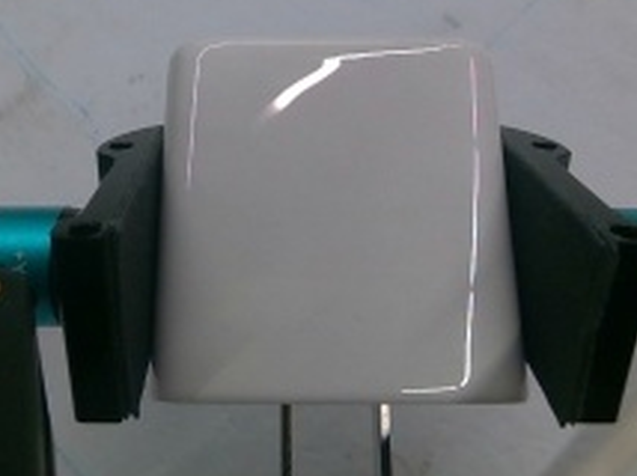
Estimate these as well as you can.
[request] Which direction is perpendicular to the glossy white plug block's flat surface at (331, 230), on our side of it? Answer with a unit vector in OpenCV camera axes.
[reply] (0.04, -0.13, -0.99)
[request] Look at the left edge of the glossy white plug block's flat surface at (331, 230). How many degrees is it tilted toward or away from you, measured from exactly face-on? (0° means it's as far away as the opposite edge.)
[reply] toward by 4 degrees
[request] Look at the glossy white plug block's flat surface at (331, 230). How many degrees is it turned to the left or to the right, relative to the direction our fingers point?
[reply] left by 2 degrees
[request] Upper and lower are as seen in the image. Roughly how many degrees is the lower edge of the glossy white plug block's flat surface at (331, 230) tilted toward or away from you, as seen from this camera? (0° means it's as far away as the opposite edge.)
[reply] toward by 8 degrees
